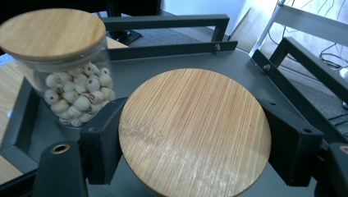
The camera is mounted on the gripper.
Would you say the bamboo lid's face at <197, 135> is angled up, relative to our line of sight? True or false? true
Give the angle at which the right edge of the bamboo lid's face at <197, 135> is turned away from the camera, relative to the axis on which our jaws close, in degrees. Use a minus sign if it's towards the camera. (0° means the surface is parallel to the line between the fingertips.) 1
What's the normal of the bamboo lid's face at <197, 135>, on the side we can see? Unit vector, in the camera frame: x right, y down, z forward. (0.03, -0.60, -0.80)
